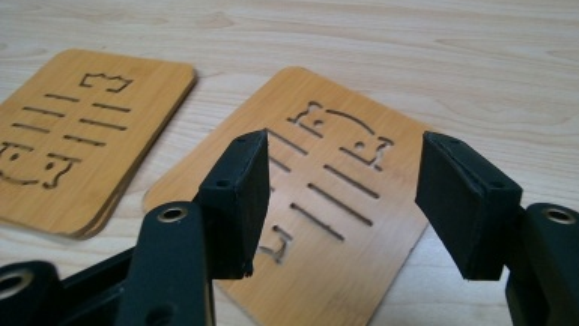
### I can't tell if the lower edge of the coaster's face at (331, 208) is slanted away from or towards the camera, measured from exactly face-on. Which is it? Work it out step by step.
Normal (right, down, forward): x=-0.17, y=-0.53, z=-0.83
Result: Towards.

